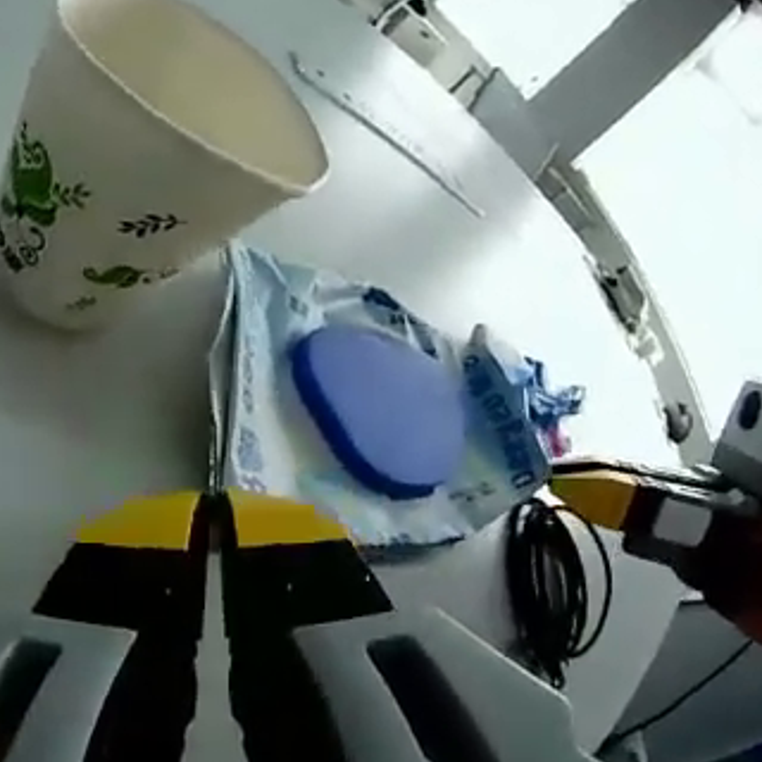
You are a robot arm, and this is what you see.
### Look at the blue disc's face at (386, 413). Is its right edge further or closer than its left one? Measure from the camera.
Further.

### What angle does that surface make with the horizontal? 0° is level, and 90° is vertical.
5°.

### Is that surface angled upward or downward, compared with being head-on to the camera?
Up.

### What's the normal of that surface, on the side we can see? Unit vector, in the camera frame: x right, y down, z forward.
x=0.73, y=-0.37, z=-0.58

